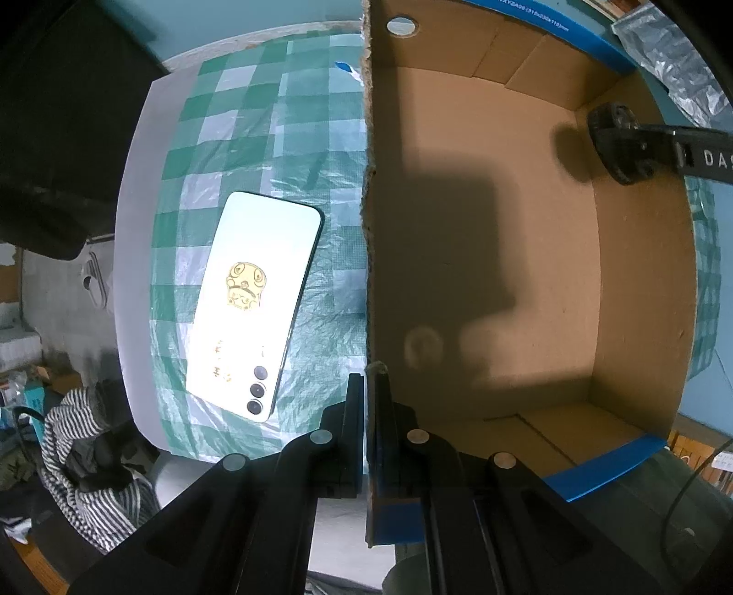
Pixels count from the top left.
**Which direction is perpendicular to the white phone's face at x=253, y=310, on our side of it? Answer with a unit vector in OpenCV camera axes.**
x=0.03, y=0.05, z=-1.00

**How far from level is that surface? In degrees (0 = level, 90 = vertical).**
0°

